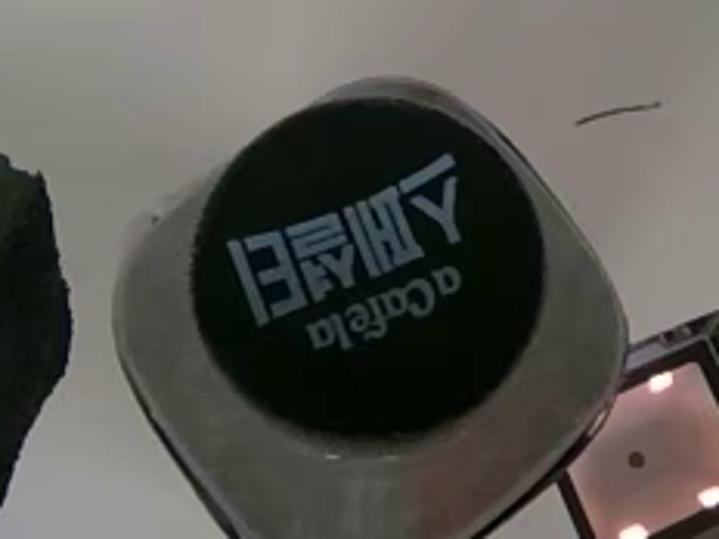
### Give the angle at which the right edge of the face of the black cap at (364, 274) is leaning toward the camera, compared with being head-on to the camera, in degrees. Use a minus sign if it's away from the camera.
1

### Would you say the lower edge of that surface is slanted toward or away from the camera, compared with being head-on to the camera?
Toward the camera

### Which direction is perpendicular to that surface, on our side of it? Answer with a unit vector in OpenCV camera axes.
[-0.02, -0.16, -0.99]

